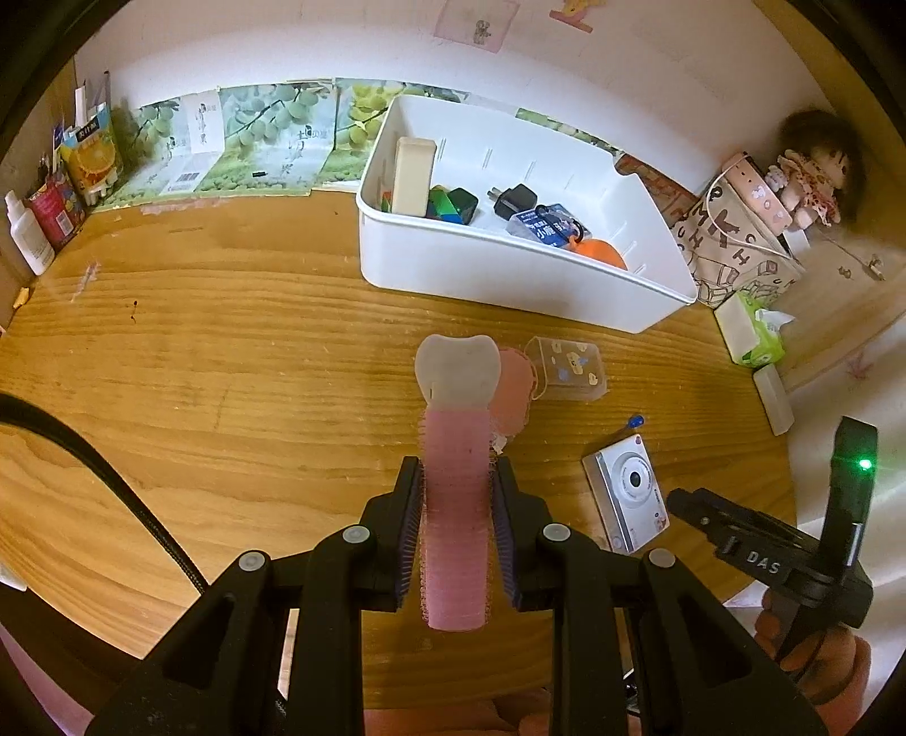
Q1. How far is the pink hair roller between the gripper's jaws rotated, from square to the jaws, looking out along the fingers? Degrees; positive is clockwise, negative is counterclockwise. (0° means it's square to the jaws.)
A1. 0

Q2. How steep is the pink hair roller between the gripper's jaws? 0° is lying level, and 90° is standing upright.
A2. 23°

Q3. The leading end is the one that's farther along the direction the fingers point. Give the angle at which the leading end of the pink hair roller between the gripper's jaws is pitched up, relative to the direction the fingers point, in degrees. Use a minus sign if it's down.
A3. 73

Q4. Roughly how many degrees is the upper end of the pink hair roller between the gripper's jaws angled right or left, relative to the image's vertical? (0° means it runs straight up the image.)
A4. right by 1°

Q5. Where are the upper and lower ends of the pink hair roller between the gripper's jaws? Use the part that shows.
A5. (458, 335) and (454, 632)

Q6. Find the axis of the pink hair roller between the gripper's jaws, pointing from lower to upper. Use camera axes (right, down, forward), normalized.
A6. (0.01, -1.00, 0.05)

